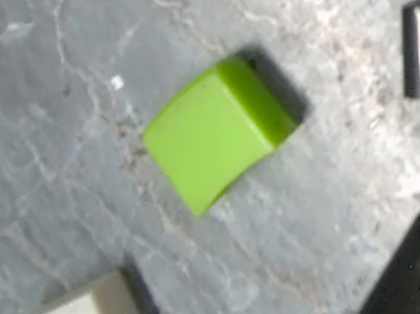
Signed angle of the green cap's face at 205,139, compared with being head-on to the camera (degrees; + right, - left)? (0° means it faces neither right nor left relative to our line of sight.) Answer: -33
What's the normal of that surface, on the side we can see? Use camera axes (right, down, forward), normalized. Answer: [-0.51, 0.36, -0.78]
